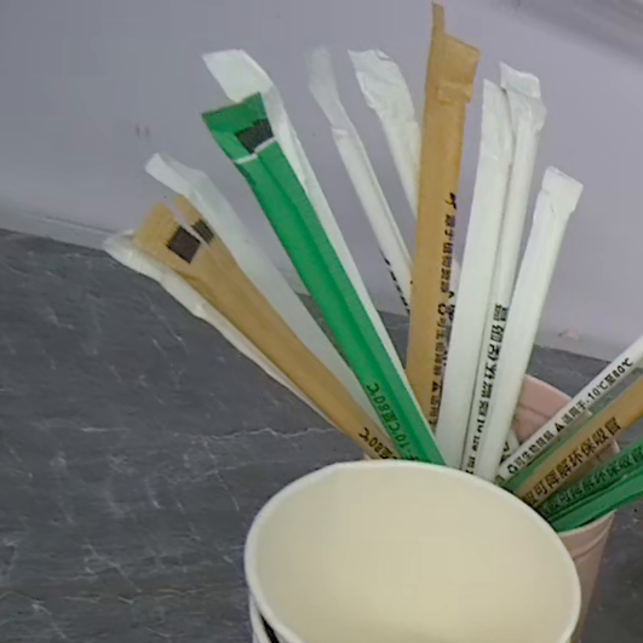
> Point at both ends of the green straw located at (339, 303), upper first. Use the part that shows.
(227, 100) and (429, 467)
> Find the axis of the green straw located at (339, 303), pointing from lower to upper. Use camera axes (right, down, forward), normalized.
(-0.35, -0.79, -0.50)
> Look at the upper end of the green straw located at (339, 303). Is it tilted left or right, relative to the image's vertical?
Left.
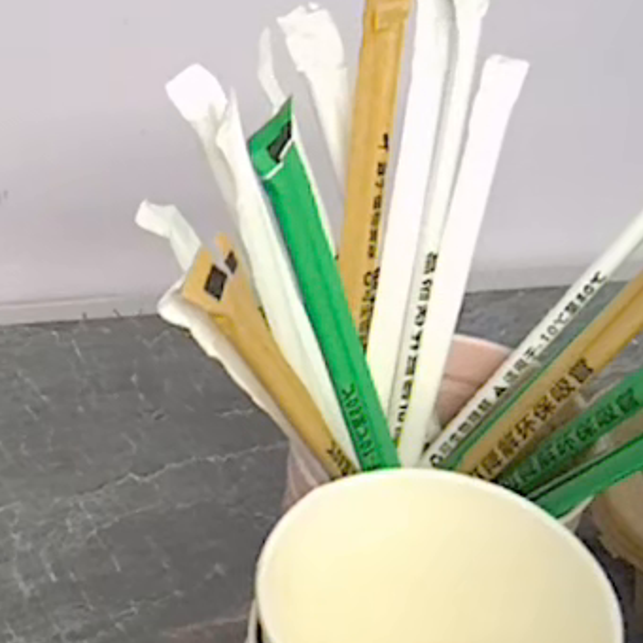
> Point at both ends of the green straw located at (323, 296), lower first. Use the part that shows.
(380, 471) and (264, 113)
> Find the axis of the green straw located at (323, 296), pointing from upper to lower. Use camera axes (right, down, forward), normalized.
(0.29, 0.75, 0.60)
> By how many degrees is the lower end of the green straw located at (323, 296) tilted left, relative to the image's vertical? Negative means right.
-18
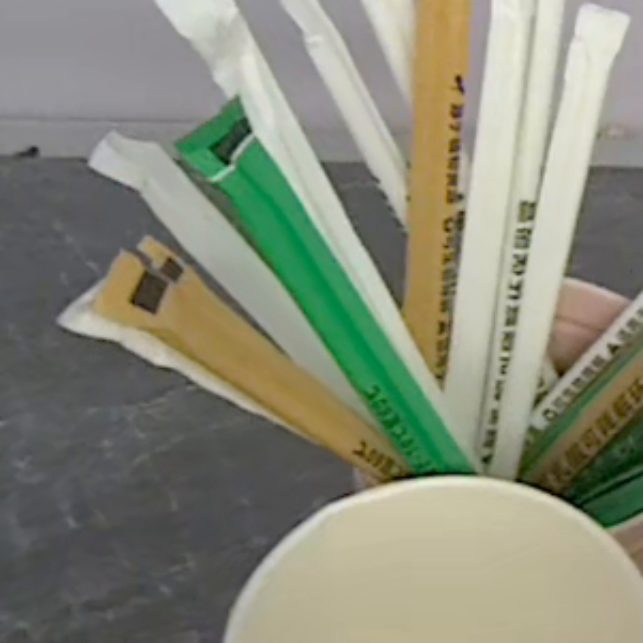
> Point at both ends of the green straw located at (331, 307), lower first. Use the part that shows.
(450, 482) and (203, 117)
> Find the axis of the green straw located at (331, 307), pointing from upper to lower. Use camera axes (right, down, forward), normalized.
(0.41, 0.64, 0.65)
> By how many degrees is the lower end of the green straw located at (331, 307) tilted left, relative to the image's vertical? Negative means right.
-34
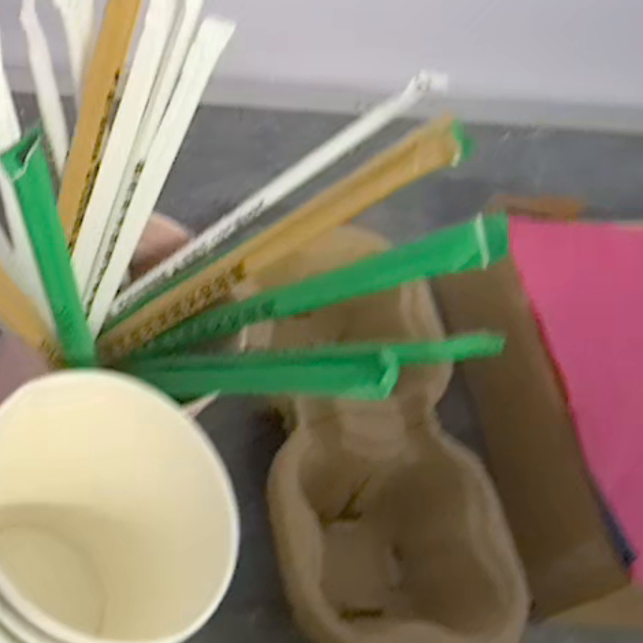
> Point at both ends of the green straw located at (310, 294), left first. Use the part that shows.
(137, 347) and (509, 232)
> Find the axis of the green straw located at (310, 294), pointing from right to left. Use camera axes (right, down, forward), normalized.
(-0.82, 0.23, 0.52)
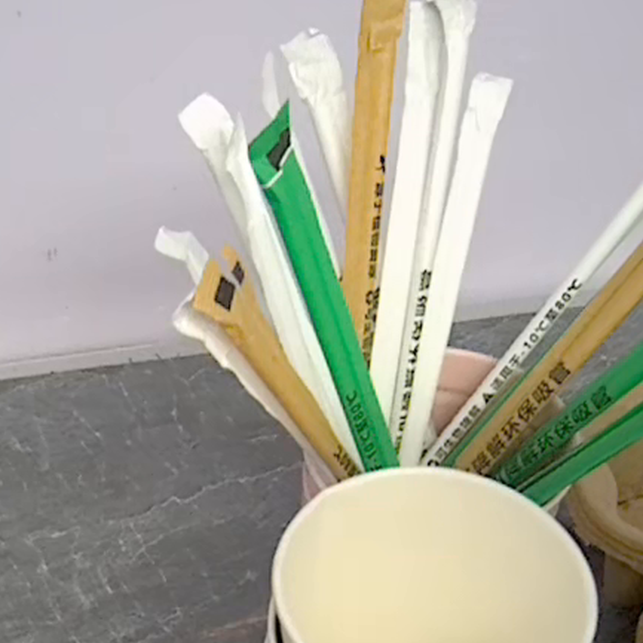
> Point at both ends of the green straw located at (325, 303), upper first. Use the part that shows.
(261, 120) and (383, 469)
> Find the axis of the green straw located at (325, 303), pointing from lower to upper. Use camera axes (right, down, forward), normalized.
(-0.34, -0.75, -0.56)
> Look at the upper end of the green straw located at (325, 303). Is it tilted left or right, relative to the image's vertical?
Left.
